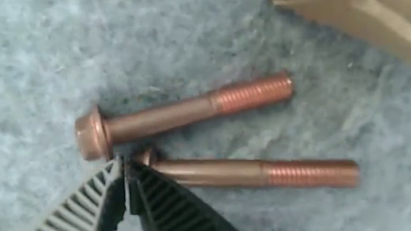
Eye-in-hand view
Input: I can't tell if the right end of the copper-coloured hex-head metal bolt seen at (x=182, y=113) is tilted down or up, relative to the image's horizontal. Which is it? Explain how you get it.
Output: Ends: right (x=292, y=82); left (x=77, y=142)
Result: Up.
